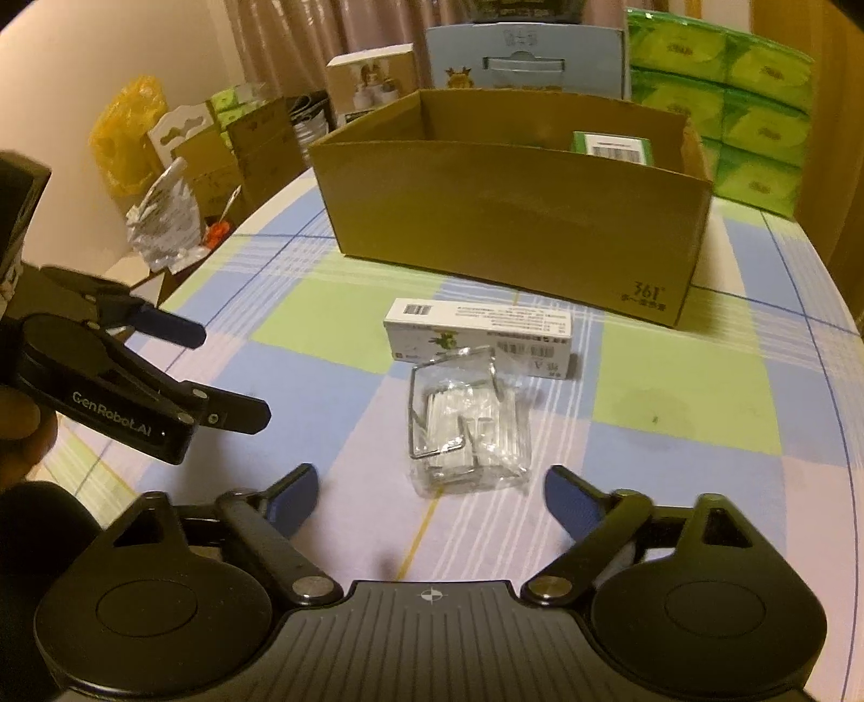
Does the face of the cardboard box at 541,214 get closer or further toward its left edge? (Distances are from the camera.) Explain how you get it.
Normal (right, down, forward): x=-0.45, y=0.71, z=-0.54
Result: further

